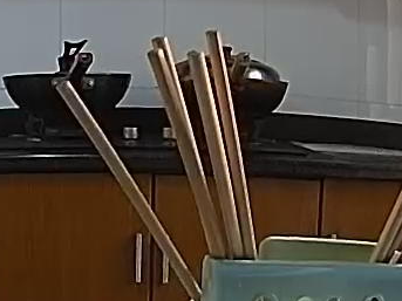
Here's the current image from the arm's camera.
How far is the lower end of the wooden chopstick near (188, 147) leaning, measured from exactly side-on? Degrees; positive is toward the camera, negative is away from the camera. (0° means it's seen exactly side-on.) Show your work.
Ends: lower (219, 257); upper (154, 38)
Axis, upper to lower (right, down, forward): (0.24, 0.88, 0.40)
Result: -24
